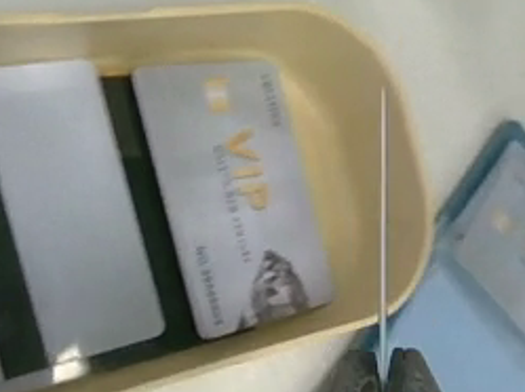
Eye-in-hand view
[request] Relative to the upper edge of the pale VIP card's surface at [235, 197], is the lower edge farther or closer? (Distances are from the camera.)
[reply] Closer
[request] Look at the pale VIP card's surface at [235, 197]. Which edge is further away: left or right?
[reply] The right edge
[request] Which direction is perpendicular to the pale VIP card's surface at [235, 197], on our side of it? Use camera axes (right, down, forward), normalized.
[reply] x=0.57, y=-0.22, z=-0.79
